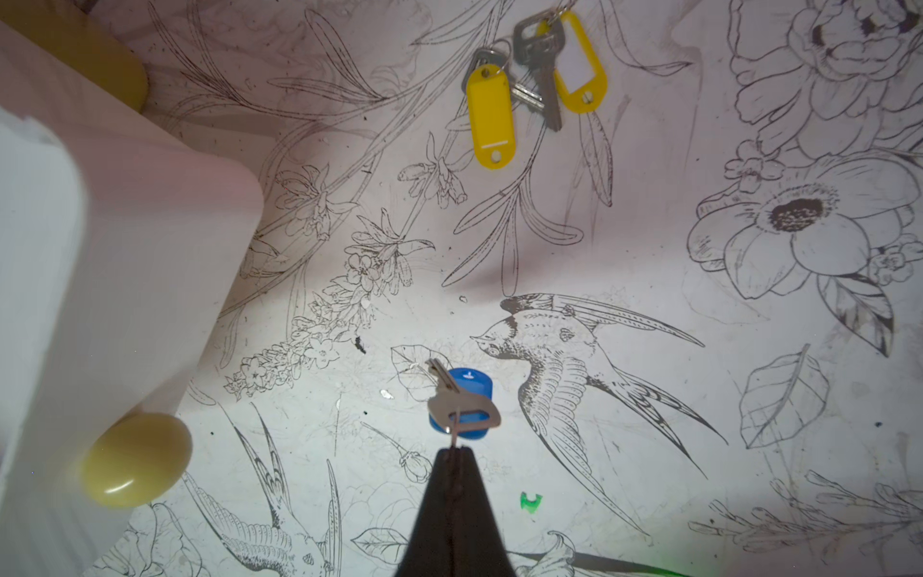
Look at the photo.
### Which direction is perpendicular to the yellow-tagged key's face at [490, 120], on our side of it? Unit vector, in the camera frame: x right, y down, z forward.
(-0.11, 0.24, -0.97)

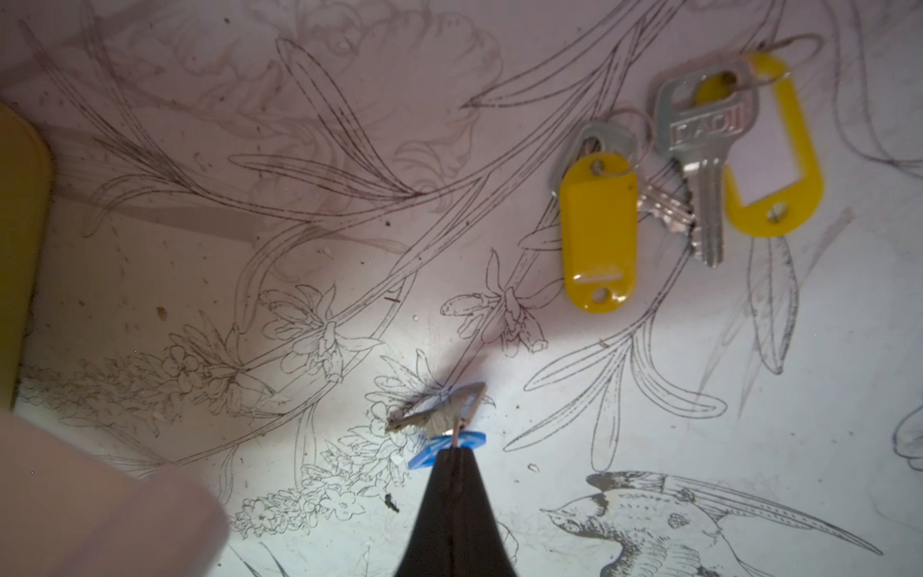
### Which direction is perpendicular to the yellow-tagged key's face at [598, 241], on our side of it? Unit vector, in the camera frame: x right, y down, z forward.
(-0.14, 0.38, -0.91)

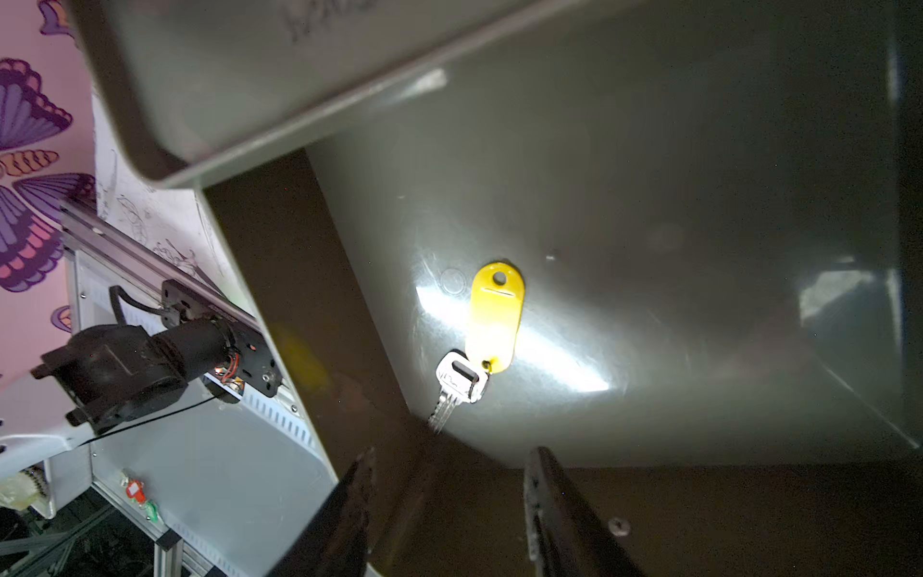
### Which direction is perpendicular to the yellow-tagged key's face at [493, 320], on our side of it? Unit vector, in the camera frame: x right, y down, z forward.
(-0.30, 0.32, -0.90)

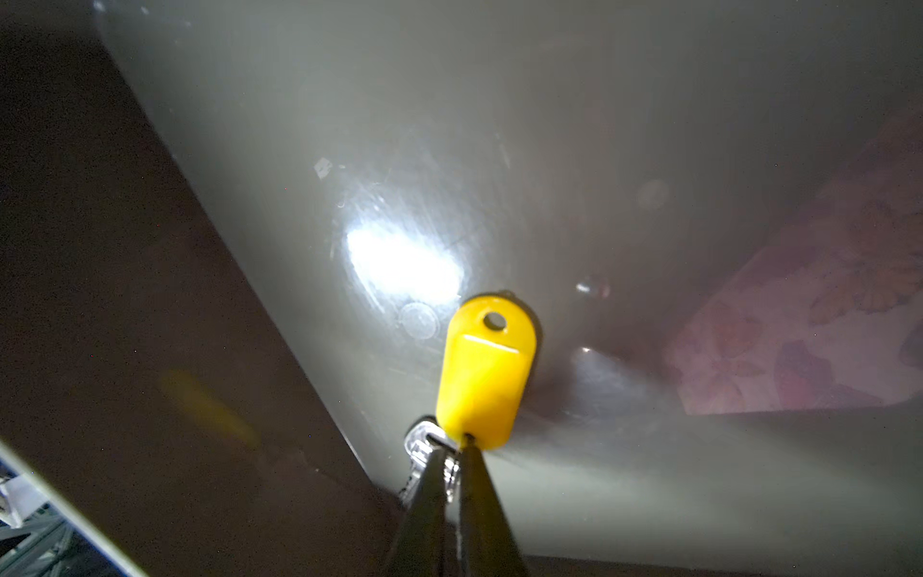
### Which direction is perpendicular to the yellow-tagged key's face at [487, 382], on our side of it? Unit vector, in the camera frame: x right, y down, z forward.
(-0.24, 0.44, -0.87)

